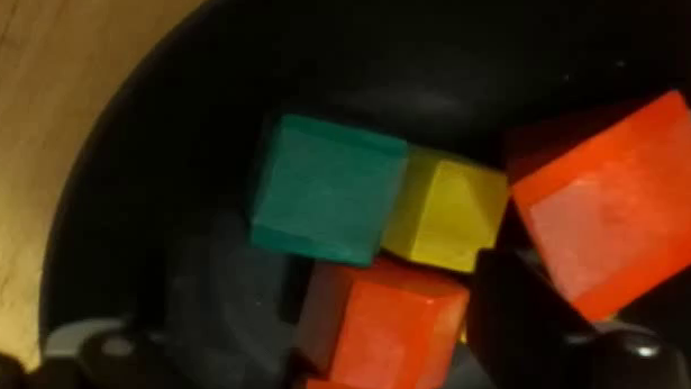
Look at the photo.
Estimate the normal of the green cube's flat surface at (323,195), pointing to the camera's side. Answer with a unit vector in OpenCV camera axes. [0.24, 0.23, -0.94]
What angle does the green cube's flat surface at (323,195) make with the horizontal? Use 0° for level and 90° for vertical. 2°
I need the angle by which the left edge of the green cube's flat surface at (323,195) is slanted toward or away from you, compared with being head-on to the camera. 13° toward
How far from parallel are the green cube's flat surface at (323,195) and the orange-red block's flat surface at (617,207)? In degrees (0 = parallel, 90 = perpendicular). 4°
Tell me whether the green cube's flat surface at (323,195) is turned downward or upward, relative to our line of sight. Down
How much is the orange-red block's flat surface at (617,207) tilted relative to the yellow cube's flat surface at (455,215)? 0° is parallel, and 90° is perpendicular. 8°
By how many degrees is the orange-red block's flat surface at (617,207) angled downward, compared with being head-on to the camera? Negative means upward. 12
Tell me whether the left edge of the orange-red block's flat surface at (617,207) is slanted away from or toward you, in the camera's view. Toward
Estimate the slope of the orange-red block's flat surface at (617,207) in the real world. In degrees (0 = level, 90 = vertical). 3°
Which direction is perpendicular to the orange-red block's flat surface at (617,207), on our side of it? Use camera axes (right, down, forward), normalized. [0.20, 0.17, -0.97]
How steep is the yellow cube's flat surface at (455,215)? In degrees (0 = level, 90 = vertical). 7°
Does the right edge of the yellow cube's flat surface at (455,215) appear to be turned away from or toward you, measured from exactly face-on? Away
